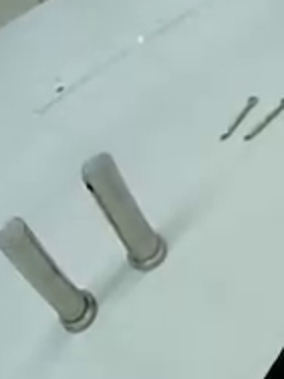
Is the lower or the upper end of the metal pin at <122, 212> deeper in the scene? The lower end.
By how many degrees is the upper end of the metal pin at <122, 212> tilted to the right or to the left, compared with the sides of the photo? To the left by 31°.
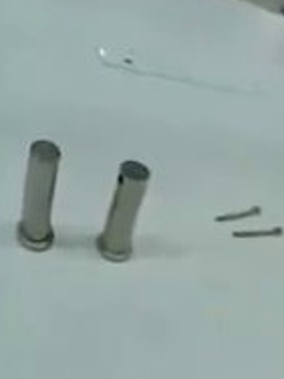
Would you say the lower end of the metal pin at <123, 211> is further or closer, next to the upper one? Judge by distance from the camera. Further.
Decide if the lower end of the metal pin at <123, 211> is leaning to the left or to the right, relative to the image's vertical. To the left.
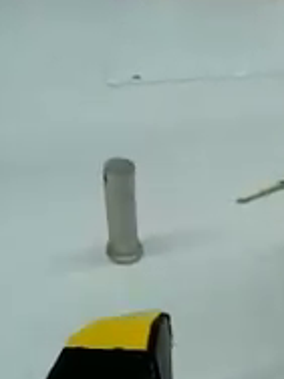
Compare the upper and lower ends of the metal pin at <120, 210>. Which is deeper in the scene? The lower end.
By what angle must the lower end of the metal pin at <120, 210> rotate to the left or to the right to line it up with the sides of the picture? Turn it to the left by 5°.
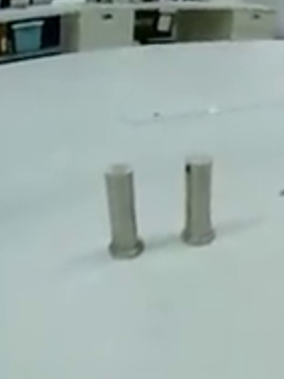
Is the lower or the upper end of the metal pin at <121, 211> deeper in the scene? The lower end.
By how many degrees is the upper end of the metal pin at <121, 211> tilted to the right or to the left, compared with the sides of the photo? To the left by 5°.
